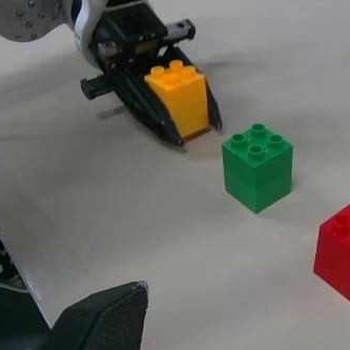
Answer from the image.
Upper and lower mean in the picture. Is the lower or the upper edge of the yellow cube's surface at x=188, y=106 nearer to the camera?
the upper edge
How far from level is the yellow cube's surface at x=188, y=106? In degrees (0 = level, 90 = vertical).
90°
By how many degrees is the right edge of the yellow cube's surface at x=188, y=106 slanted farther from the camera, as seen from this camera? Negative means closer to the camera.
31
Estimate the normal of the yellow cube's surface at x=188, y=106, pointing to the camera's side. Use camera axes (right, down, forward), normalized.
x=0.45, y=0.50, z=-0.74
